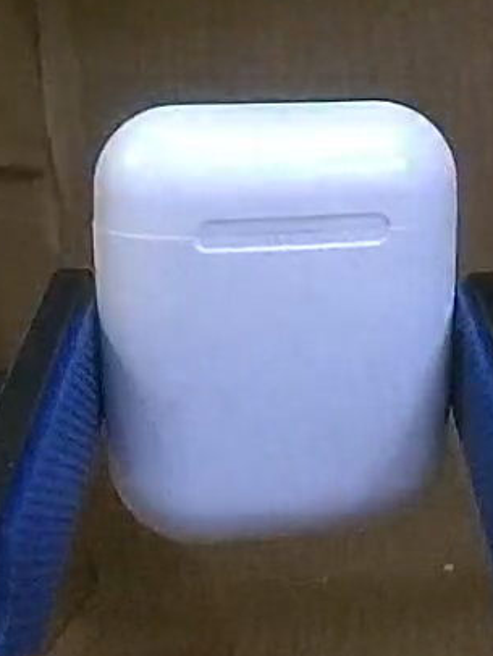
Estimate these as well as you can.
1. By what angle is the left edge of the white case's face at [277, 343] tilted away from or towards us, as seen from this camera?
towards by 4°
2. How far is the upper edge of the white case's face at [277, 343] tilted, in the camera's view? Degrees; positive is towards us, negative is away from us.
18
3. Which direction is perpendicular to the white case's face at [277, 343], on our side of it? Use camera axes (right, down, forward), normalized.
x=0.04, y=0.29, z=-0.96
